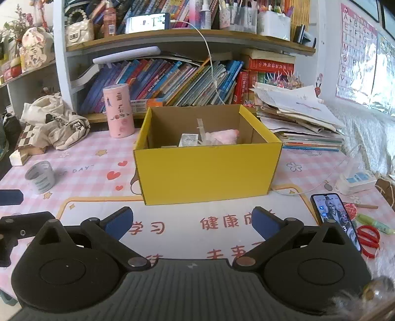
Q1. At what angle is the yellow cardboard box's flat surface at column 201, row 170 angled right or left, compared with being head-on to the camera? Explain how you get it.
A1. Normal (right, down, forward): (0.13, 0.56, -0.82)
Result: right by 10 degrees

